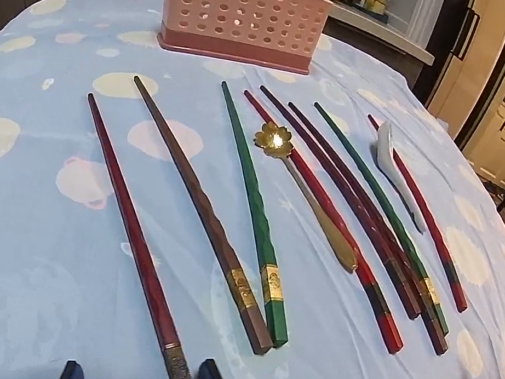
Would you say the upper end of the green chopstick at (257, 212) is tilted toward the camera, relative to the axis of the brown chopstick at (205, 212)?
no
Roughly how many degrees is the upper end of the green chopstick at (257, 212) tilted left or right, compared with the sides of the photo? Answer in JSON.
{"direction": "left", "degrees": 12}
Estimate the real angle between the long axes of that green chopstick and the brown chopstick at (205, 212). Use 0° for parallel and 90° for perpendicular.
17 degrees
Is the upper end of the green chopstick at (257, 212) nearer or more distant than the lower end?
more distant
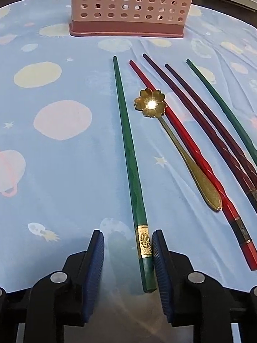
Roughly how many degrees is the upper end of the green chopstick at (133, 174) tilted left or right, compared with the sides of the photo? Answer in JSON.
{"direction": "left", "degrees": 9}
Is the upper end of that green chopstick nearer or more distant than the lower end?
more distant
